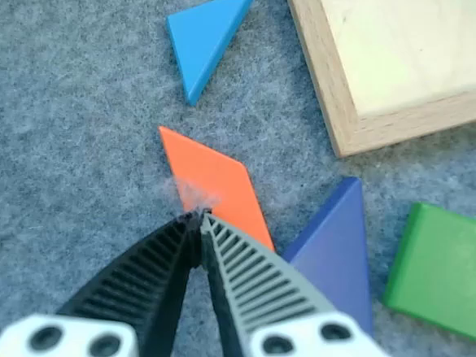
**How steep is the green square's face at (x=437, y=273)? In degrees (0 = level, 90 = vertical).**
2 deg.

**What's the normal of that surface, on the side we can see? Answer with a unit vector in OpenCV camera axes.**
[-0.12, -0.06, -0.99]

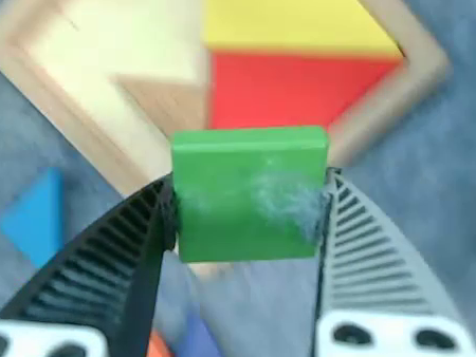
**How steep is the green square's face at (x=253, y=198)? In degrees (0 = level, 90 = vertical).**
13 deg.

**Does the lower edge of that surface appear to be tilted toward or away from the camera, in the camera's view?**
Away.

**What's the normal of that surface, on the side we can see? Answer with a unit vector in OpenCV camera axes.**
[0.02, 0.50, -0.87]

